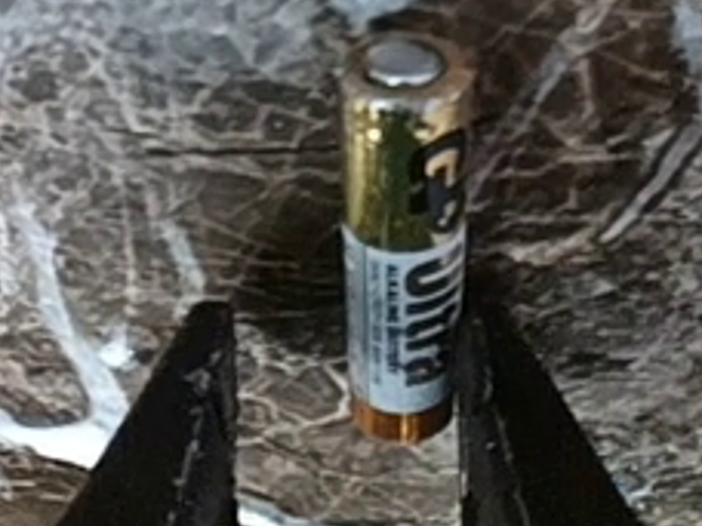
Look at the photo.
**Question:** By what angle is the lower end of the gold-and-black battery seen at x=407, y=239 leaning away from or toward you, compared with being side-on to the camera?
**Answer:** away from me by 44 deg

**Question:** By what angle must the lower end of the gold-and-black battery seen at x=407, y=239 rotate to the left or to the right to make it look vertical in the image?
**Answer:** turn it to the right by 2 deg

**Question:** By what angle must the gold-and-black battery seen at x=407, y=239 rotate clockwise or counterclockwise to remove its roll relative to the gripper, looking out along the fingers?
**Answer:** 0 deg

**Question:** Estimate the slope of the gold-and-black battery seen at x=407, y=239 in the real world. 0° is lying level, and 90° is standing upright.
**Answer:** 2 deg

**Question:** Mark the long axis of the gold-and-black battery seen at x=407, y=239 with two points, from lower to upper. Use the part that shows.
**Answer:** x=398, y=441 and x=414, y=38

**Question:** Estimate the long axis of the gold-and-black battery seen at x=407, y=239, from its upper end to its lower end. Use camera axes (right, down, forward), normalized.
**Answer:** [0.00, 0.73, 0.68]

